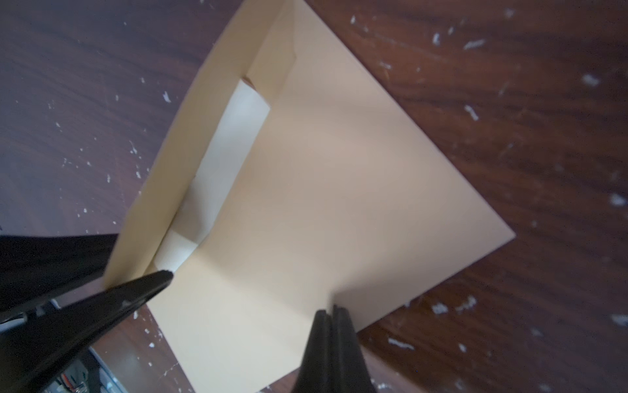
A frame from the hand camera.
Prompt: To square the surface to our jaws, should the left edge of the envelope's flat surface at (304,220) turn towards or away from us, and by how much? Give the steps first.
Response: Normal (right, down, forward): x=-0.38, y=0.15, z=-0.91
Line between the fingertips: x=1.00, y=0.01, z=-0.02
Result: turn it 22 deg towards us

